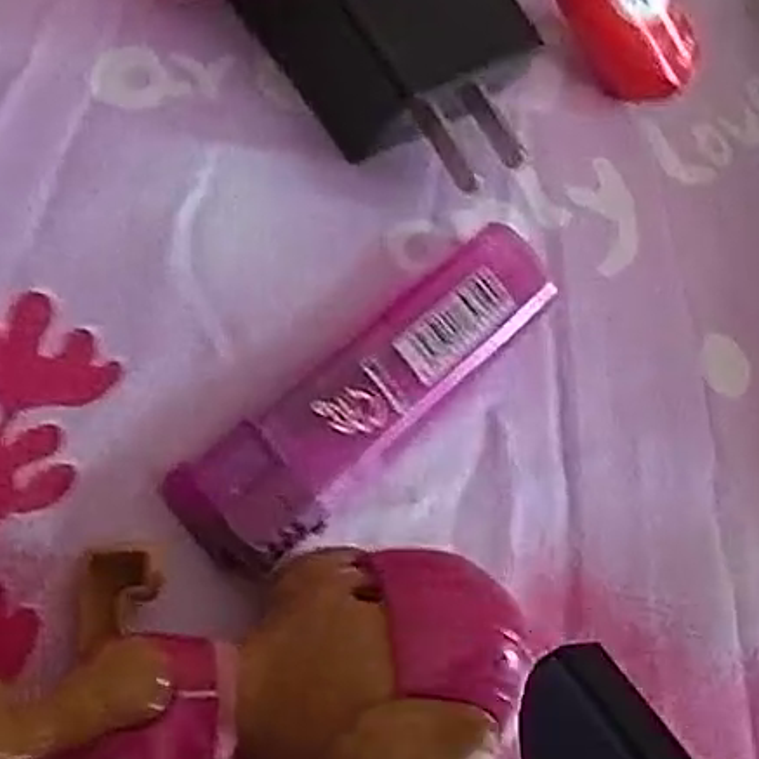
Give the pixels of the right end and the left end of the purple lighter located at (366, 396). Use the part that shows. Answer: (526, 242) and (200, 546)
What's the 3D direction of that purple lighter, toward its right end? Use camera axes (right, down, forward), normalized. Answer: (0.61, -0.56, 0.56)
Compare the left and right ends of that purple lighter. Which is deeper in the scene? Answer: right
